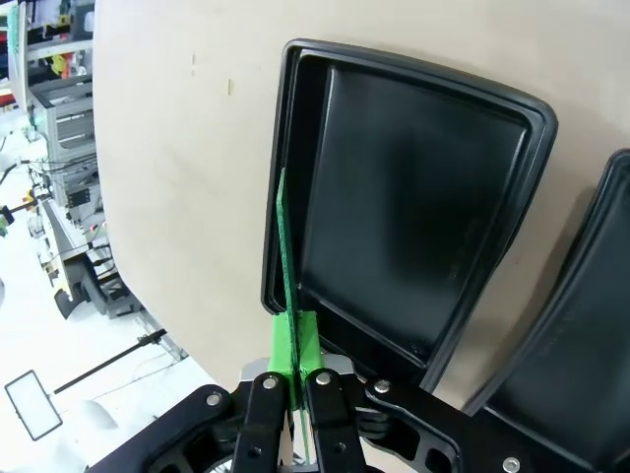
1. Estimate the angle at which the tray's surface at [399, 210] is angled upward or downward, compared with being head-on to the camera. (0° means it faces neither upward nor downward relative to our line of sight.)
Down by 17 degrees
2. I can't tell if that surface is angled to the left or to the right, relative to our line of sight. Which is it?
Left
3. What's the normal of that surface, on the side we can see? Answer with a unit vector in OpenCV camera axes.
[-0.63, 0.33, -0.70]
